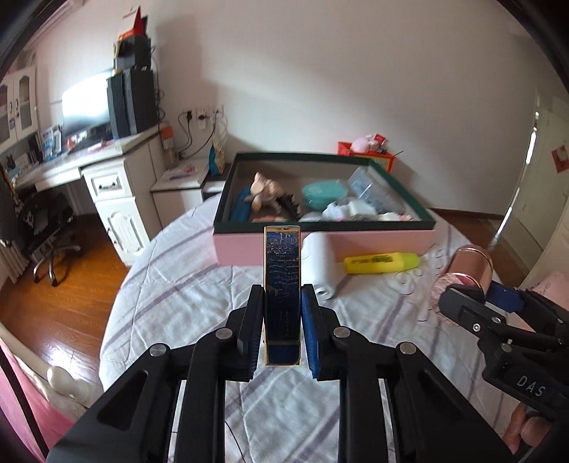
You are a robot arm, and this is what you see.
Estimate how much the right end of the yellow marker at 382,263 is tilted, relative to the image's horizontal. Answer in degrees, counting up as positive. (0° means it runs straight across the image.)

3

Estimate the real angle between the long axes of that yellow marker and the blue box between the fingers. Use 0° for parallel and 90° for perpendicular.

89°

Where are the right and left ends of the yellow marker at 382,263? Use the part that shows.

420,261 and 344,265

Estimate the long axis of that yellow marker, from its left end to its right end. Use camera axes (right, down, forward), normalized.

(1.00, -0.01, -0.01)

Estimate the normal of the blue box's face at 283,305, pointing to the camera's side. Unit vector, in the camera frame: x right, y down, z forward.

(0.00, -0.28, -0.96)

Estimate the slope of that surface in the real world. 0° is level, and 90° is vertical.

36°

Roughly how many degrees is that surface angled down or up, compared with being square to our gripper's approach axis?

up by 31°

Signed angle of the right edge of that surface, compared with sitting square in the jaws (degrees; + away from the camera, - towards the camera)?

-2

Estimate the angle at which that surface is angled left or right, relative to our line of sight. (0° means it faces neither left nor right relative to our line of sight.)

0°

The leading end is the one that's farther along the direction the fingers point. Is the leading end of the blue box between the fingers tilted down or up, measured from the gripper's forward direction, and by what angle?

up by 58°

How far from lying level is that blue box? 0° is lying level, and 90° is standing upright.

35°

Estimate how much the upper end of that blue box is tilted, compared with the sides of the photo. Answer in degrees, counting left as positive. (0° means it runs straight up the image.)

1

